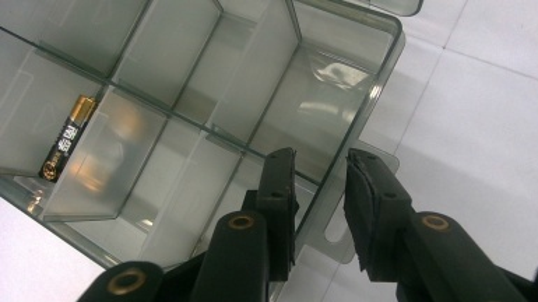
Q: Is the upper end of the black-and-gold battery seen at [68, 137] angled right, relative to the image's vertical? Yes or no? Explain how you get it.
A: Ends: upper [89, 96]; lower [46, 180]
Result: yes
